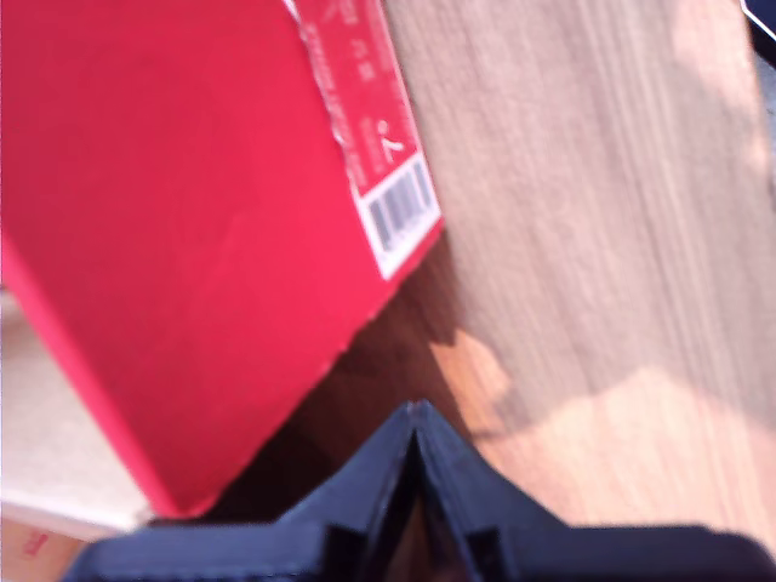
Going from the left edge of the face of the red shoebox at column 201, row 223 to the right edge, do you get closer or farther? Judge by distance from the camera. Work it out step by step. Normal (right, down, forward): [0.85, -0.04, -0.53]
Result: Farther.
